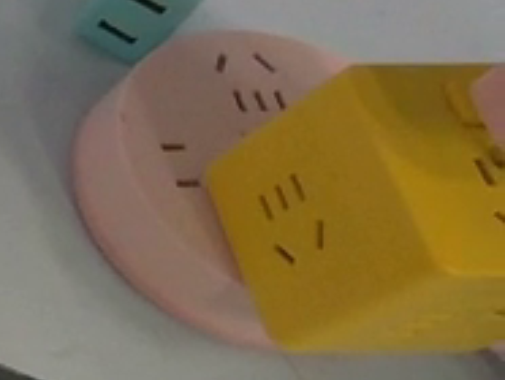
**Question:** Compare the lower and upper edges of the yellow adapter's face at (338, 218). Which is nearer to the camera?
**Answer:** the upper edge

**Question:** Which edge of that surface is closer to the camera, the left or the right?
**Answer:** the right edge

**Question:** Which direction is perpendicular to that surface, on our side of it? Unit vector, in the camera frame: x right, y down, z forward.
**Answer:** (-0.76, 0.10, -0.64)

